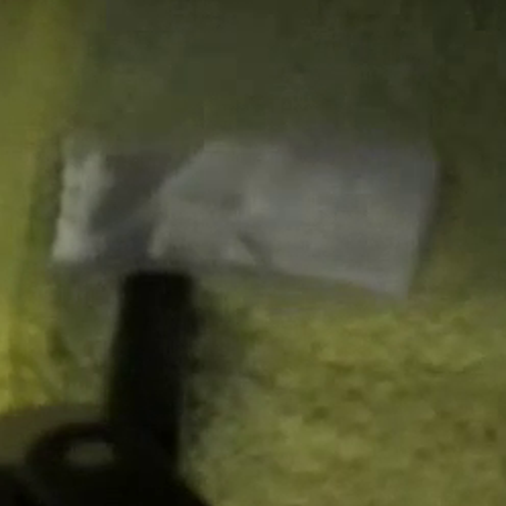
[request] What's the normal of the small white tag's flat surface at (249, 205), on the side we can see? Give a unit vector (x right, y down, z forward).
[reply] x=0.02, y=0.35, z=-0.94
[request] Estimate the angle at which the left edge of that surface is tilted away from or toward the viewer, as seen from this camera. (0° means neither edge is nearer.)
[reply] Toward by 1 deg
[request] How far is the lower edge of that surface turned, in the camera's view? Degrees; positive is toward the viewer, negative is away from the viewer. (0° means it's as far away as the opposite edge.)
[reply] -19
